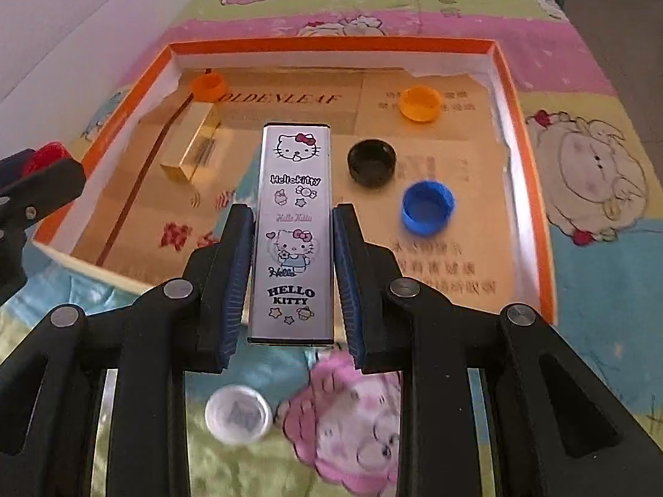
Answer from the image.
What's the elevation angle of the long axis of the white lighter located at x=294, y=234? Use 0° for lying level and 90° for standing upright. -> 12 deg.
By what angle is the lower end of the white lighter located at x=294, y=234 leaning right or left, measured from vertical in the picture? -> Left by 2 deg.
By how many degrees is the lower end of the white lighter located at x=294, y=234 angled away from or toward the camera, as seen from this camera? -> Toward by 20 deg.
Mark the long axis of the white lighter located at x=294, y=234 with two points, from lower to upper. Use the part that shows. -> x=290, y=344 and x=297, y=124
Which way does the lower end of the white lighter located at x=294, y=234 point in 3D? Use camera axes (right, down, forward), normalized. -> x=0.01, y=0.96, z=-0.28
